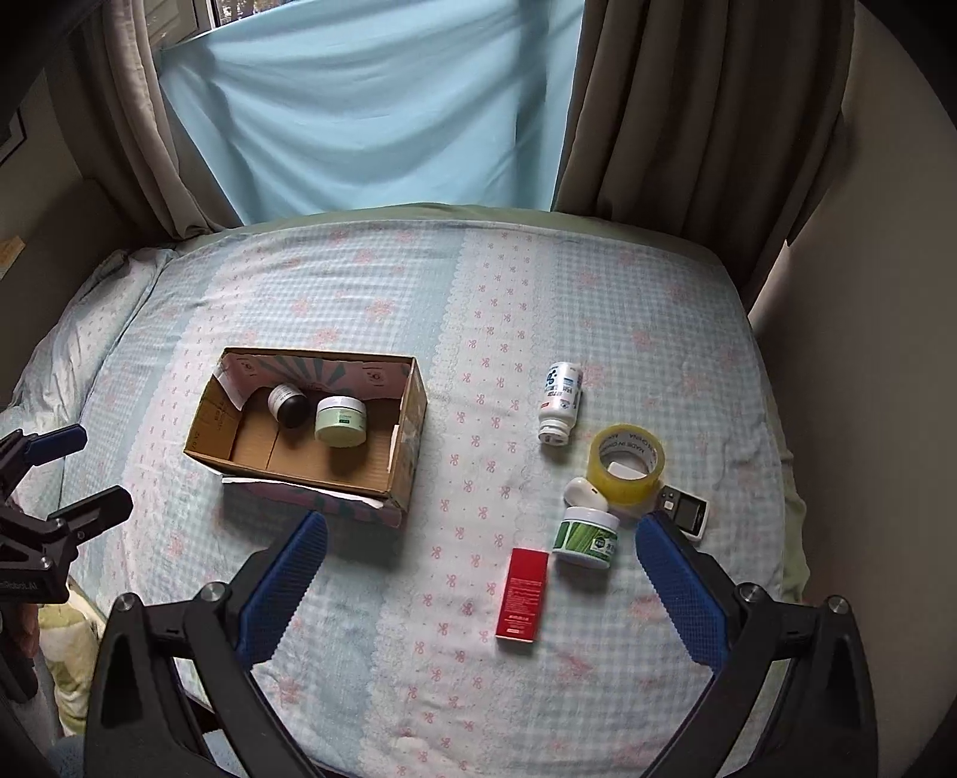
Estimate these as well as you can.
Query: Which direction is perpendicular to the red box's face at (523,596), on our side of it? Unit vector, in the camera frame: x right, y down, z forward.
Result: x=-0.03, y=-0.53, z=-0.85
